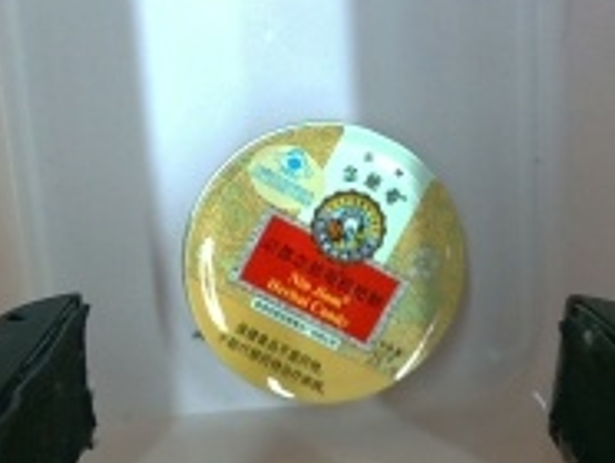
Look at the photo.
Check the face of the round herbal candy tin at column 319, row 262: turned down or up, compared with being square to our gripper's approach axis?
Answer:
up
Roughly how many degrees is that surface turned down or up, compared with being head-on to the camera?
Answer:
7° down
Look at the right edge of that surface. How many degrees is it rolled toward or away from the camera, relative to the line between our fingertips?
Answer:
2° away
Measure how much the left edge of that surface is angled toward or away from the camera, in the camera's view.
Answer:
7° toward
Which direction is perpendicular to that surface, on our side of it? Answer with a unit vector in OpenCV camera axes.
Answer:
[0.10, 0.07, -0.99]
